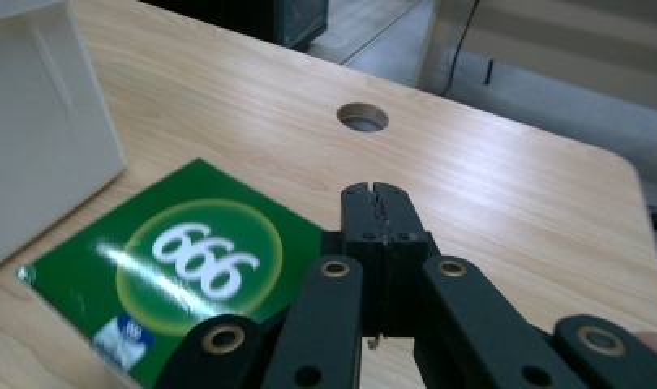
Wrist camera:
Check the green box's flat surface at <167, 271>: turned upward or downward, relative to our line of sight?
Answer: upward
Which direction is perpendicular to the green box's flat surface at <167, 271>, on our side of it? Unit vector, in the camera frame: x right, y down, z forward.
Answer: [0.08, -0.69, -0.72]
